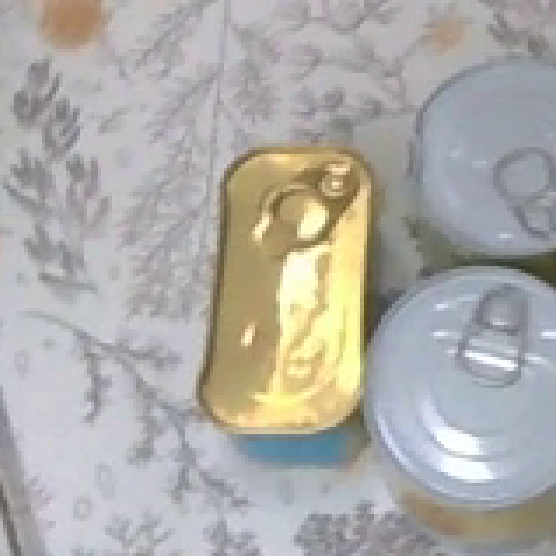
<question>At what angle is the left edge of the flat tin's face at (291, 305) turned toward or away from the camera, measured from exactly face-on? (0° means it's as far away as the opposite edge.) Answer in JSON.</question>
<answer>{"direction": "away", "degrees": 16}</answer>
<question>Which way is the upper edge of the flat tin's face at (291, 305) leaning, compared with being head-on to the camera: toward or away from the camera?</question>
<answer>away</answer>
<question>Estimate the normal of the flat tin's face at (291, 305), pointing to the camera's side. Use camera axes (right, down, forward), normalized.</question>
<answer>(-0.27, -0.35, -0.89)</answer>
